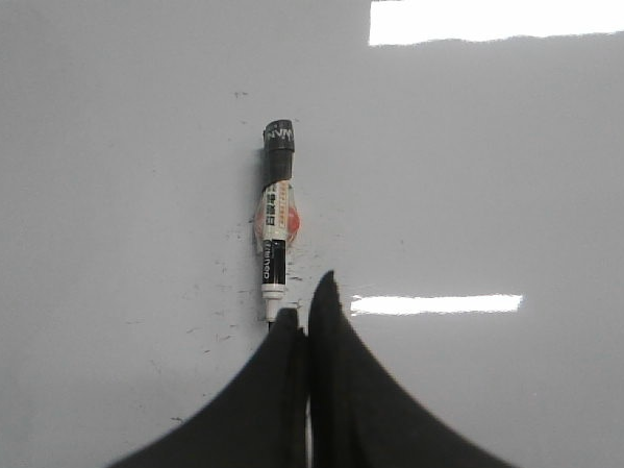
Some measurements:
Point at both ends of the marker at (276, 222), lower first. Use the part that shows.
(271, 324) and (280, 119)
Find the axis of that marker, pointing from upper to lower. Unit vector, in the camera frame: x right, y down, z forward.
x=-0.03, y=0.97, z=-0.22
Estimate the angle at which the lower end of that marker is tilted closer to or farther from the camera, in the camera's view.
15° closer
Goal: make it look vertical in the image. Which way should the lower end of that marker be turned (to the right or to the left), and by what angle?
Turn it 3° right
